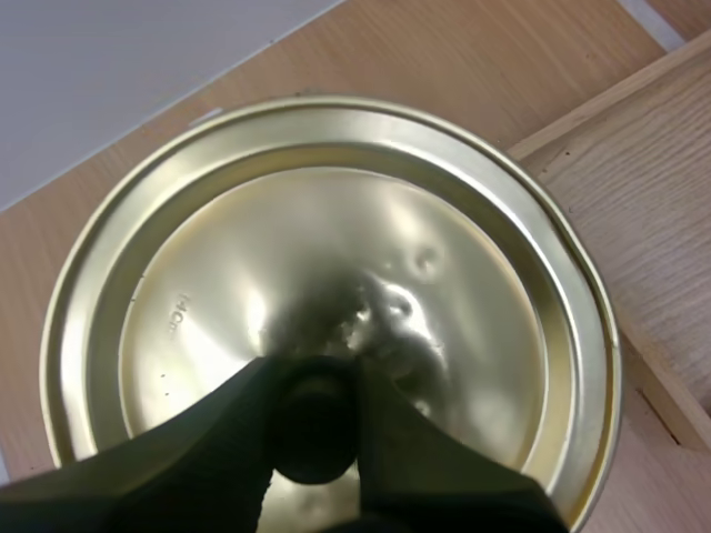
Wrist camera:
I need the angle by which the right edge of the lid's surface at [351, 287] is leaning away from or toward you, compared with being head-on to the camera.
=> Toward me by 2°.
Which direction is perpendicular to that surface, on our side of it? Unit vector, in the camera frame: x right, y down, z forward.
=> [-0.03, -0.02, -1.00]
